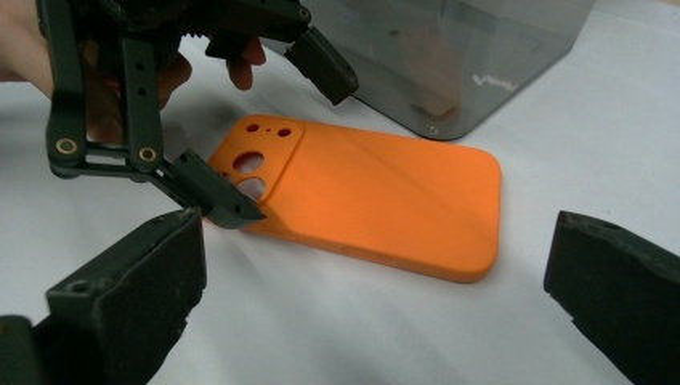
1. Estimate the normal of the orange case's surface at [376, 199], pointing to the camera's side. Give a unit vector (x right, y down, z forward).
[-0.05, -0.61, -0.79]
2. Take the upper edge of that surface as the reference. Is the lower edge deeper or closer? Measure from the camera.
closer
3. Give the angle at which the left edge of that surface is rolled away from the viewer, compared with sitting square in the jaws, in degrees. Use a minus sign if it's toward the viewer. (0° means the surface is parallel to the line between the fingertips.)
4
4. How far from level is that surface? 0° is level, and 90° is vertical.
2°
